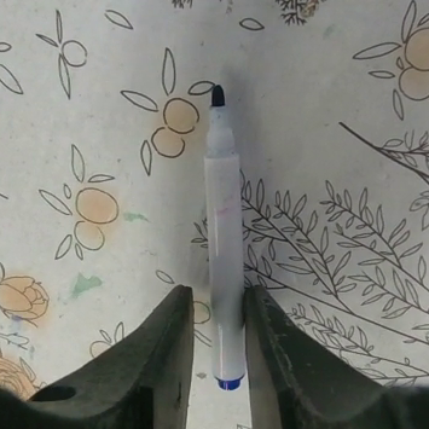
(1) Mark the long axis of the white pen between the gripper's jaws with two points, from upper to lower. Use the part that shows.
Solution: (219, 86) and (231, 389)
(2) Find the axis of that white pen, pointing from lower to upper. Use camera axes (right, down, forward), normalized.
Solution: (-0.05, -0.95, -0.31)
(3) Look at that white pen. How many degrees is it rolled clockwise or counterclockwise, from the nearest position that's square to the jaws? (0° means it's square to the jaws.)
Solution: 2° counterclockwise.
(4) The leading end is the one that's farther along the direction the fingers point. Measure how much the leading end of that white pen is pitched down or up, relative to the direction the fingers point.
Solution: 60° up.
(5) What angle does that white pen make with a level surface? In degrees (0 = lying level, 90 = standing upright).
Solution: 2°.
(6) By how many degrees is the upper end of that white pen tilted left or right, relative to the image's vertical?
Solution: 2° left.
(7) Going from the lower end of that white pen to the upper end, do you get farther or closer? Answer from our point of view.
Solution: Closer.
